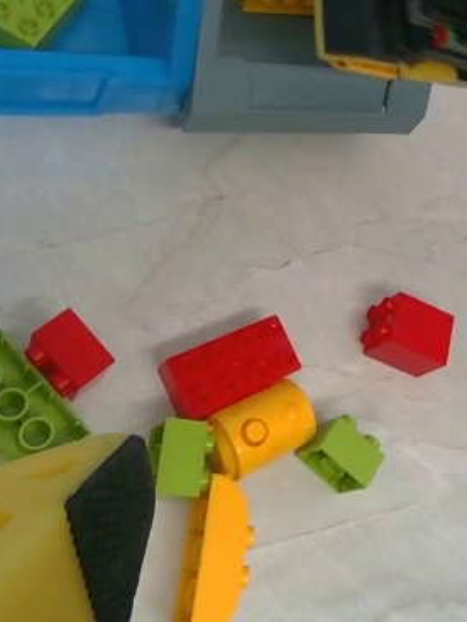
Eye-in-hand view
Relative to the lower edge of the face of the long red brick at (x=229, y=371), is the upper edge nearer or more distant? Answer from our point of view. more distant
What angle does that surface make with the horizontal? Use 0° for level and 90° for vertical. 4°
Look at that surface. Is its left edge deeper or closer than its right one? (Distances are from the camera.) closer
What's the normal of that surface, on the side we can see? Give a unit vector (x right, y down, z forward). x=0.26, y=-0.34, z=-0.90
